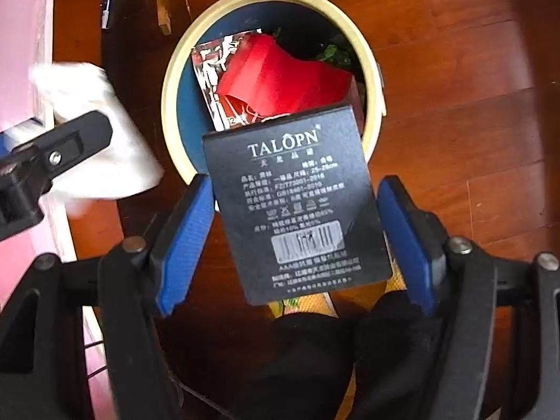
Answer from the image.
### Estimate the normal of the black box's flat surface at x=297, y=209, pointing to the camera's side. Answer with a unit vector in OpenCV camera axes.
x=-0.04, y=0.15, z=-0.99

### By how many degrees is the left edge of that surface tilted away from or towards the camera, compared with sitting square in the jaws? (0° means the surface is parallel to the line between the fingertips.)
1° towards

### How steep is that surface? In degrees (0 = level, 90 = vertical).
21°

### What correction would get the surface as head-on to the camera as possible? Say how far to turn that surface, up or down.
turn it 8° up

